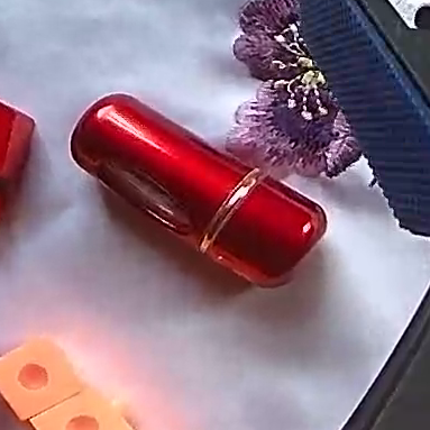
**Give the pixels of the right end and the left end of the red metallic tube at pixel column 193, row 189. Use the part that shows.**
column 304, row 259 and column 85, row 112

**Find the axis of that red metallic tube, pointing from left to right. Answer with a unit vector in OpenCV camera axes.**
x=0.80, y=0.58, z=-0.17

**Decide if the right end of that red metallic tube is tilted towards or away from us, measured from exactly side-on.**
Towards

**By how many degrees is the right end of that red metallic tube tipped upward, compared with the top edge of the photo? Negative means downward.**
-34

